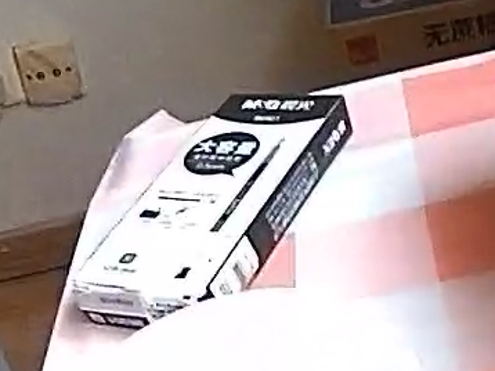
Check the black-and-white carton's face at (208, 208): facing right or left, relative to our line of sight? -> left
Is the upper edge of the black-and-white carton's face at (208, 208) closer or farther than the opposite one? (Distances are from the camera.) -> farther
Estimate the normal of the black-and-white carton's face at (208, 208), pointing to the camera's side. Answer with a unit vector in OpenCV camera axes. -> [-0.24, -0.83, -0.50]
